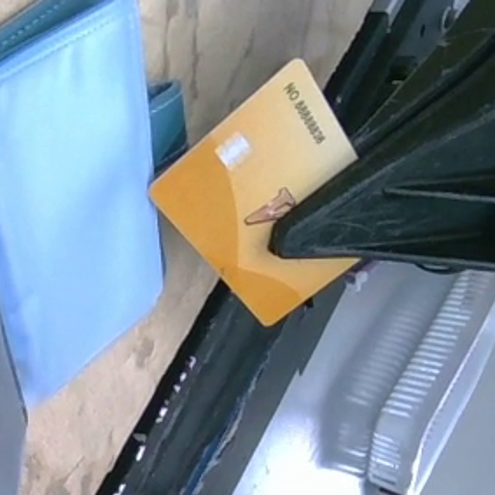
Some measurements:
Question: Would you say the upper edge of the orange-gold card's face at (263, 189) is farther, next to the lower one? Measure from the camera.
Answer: No

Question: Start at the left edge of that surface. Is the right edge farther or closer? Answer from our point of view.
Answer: Farther

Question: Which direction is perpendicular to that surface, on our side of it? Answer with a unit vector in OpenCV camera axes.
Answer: [0.42, 0.53, -0.73]

